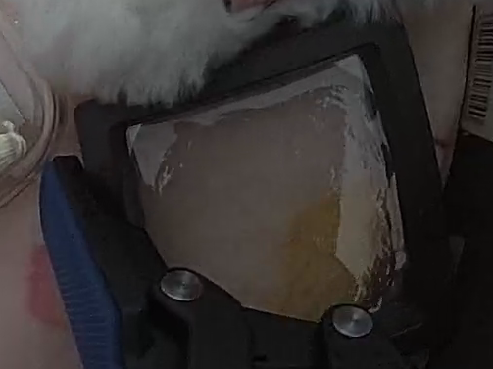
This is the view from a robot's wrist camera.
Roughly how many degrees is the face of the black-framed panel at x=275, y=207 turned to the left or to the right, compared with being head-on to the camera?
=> Right by 13°.
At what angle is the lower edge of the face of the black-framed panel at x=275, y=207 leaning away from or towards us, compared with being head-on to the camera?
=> Away by 13°.
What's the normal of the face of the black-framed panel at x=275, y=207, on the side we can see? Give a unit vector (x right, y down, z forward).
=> [0.18, 0.18, -0.97]
